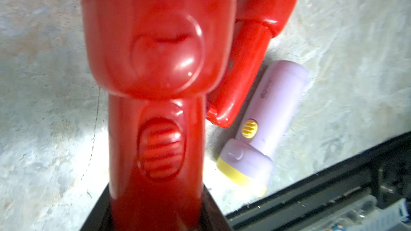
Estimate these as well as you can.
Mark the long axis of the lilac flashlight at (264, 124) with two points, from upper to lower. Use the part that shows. (293, 62) and (236, 183)
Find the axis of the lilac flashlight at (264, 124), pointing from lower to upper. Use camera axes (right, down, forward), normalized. (0.47, -0.88, 0.05)
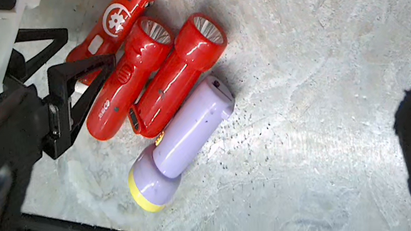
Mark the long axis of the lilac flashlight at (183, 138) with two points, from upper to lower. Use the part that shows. (224, 83) and (136, 202)
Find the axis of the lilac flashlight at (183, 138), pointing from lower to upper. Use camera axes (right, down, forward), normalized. (0.60, -0.67, -0.44)
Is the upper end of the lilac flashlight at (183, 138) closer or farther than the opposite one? closer
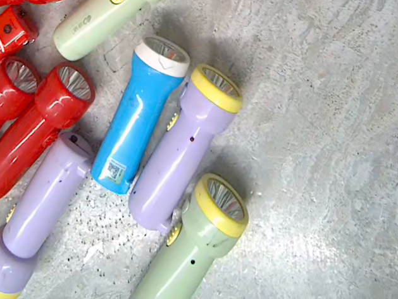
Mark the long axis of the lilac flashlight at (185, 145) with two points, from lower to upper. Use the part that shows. (140, 225) and (224, 74)
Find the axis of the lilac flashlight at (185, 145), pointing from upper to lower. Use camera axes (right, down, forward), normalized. (-0.50, 0.74, 0.44)
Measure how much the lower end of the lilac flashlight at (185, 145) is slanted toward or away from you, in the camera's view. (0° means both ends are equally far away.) away by 27°
